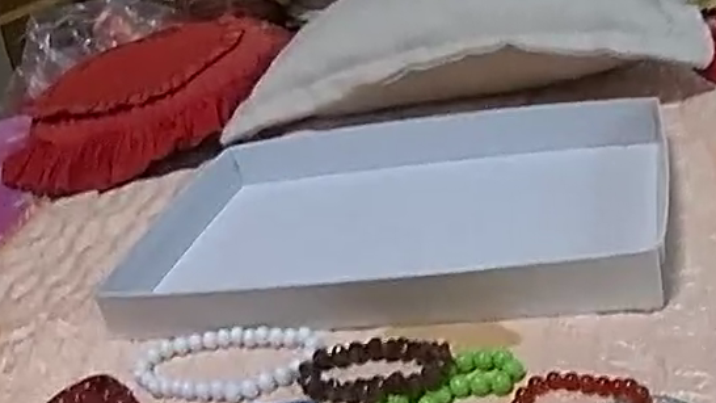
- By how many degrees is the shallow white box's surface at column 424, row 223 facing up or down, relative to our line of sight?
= 63 deg up
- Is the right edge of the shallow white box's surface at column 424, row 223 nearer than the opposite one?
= yes
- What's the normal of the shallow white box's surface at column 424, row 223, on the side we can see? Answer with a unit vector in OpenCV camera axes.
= (-0.26, -0.88, -0.41)
